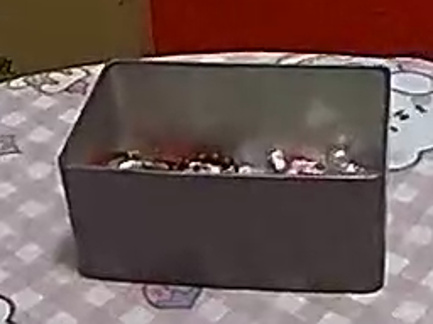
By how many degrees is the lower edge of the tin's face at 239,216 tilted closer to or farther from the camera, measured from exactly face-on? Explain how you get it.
Normal (right, down, forward): x=-0.16, y=0.58, z=-0.80
Result: 39 degrees farther.
